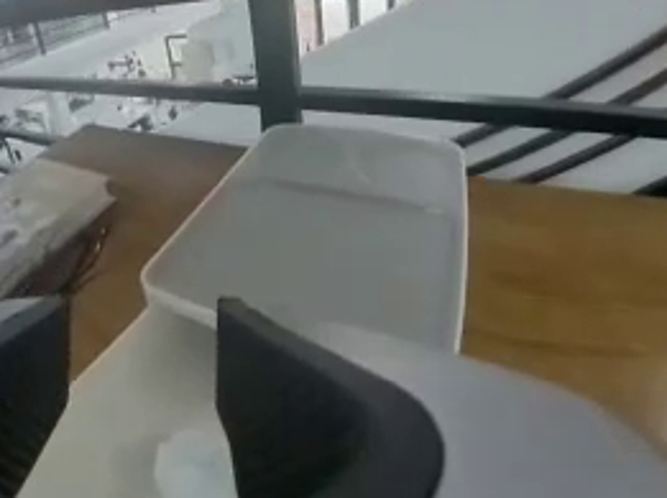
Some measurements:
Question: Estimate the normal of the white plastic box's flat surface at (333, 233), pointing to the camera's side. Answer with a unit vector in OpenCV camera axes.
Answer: [0.06, -0.70, -0.71]

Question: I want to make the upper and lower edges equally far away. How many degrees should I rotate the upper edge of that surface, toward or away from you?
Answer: turn it 47 degrees toward me

